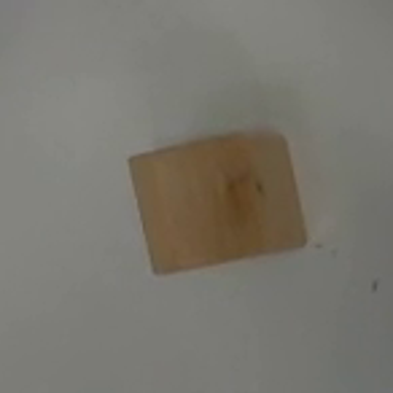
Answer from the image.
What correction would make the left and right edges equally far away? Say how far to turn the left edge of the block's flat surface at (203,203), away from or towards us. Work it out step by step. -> Normal (right, down, forward): (-0.45, 0.04, -0.89)
Result: Turn it 26° towards us
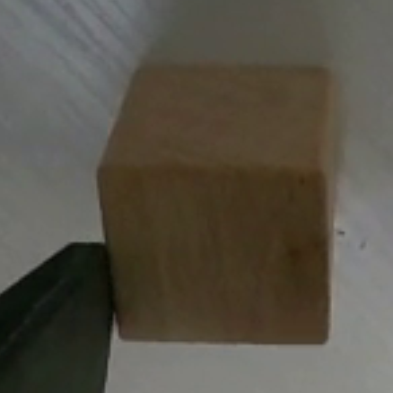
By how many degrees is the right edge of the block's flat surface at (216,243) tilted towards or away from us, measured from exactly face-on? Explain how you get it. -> Normal (right, down, forward): (-0.12, 0.55, -0.82)
Result: 8° towards
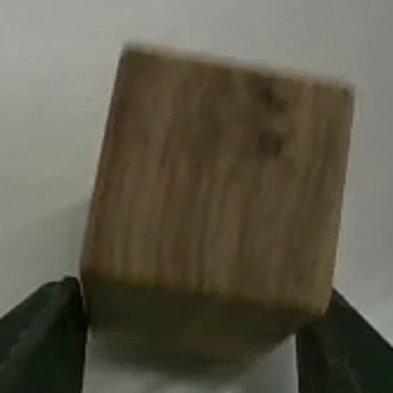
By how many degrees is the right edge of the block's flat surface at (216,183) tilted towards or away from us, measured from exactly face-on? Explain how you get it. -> Normal (right, down, forward): (0.08, -0.27, -0.96)
Result: 6° away
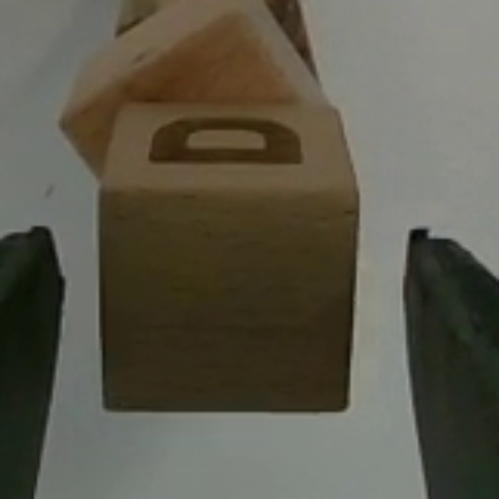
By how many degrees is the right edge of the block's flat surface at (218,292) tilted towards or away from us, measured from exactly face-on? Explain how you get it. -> Normal (right, down, forward): (-0.07, 0.40, -0.91)
Result: 6° towards
